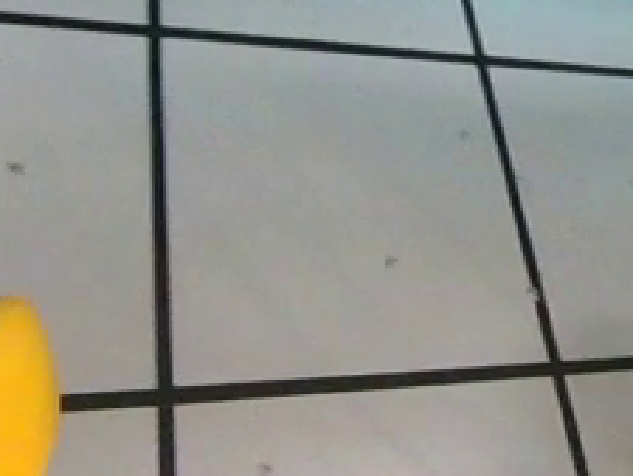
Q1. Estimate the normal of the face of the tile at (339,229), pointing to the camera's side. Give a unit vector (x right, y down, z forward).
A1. (0.30, -0.46, -0.84)

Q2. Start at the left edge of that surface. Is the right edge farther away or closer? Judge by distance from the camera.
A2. Farther away.

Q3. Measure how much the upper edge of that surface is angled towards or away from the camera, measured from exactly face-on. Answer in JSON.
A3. {"direction": "away", "degrees": 30}

